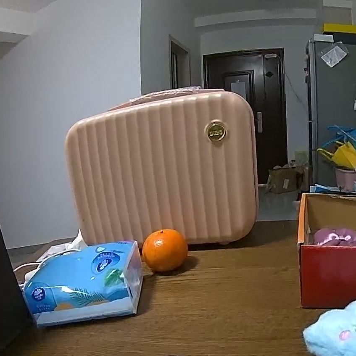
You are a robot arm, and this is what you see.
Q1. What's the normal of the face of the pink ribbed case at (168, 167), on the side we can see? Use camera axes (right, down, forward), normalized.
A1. x=-0.26, y=0.16, z=-0.95

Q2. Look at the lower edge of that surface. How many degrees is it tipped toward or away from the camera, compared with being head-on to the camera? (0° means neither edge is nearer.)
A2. 8 deg away

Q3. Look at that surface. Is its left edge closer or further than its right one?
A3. further

